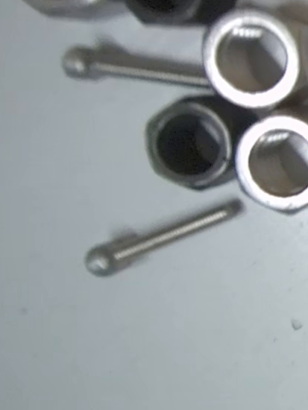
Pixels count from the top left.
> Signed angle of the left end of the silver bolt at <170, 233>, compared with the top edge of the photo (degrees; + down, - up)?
21
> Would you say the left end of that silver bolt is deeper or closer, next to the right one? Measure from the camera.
deeper
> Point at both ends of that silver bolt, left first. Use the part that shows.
<86, 266> and <242, 205>
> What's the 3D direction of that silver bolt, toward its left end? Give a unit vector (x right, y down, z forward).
(-0.75, 0.33, 0.58)
